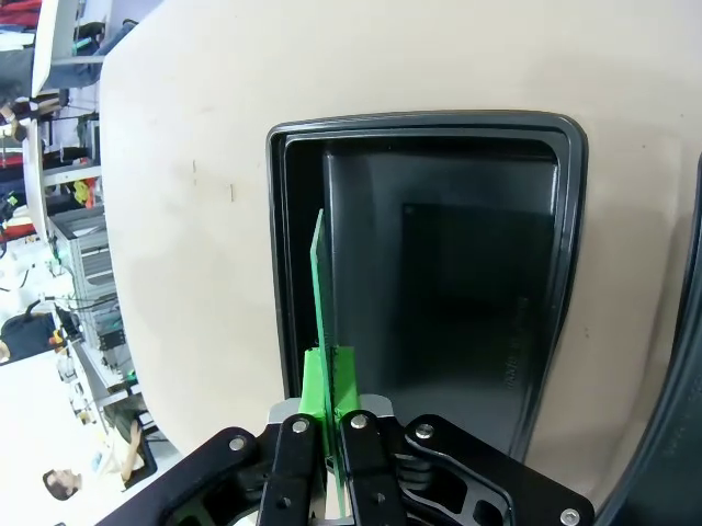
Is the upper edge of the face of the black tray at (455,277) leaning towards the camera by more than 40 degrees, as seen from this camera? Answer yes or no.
no
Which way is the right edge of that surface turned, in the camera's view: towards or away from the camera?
towards
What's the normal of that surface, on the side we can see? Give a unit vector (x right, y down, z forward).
x=-0.64, y=0.22, z=-0.73
